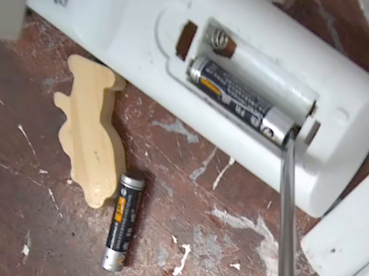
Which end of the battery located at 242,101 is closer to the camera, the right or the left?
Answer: Right
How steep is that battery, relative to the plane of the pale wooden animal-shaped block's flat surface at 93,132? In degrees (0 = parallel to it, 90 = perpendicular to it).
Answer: 5 deg
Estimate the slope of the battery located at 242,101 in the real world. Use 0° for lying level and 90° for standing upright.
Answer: 4 deg
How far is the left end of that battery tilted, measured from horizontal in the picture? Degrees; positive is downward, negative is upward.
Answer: -36
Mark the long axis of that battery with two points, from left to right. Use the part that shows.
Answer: 190,63 and 291,137
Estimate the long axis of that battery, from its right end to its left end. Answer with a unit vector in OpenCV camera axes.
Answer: x=-0.74, y=-0.49, z=0.47
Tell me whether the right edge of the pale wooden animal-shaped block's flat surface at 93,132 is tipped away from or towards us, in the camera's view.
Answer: Towards
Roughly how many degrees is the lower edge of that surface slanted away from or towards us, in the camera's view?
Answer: Towards by 1 deg
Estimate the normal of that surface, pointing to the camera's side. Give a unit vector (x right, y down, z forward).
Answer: x=-0.44, y=-0.04, z=-0.90
